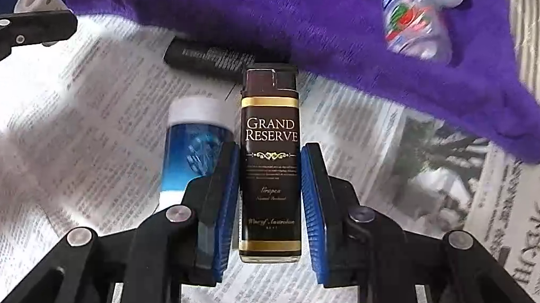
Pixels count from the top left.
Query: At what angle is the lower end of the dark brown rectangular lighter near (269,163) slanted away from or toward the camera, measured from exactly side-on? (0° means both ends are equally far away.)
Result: toward the camera by 12°
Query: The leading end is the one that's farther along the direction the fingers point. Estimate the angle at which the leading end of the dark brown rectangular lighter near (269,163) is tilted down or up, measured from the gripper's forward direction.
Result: up by 47°
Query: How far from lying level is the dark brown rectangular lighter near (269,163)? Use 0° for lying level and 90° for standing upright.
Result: 1°
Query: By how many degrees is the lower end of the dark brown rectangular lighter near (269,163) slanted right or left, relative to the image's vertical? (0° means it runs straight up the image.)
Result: right by 2°
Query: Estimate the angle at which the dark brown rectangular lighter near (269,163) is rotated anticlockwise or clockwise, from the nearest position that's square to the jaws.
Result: anticlockwise by 3°
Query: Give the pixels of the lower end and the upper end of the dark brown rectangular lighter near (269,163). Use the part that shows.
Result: (274,263) and (265,63)
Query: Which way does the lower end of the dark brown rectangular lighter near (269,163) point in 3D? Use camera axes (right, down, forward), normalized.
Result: x=0.04, y=0.97, z=-0.23
